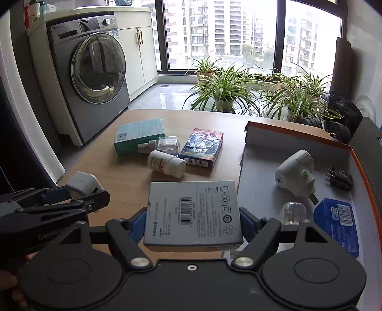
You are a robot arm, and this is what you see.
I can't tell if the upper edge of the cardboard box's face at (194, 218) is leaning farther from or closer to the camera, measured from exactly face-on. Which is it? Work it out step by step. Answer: Normal (right, down, forward): [-0.02, -0.66, -0.75]
Result: farther
